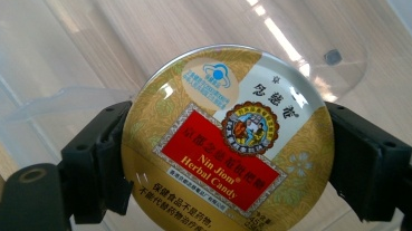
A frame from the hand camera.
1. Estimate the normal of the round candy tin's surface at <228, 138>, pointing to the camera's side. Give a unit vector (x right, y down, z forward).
x=0.04, y=0.22, z=-0.97
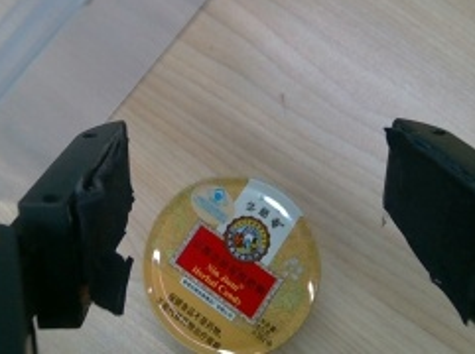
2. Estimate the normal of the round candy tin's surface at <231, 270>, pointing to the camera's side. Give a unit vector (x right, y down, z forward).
x=0.01, y=-0.12, z=-0.99
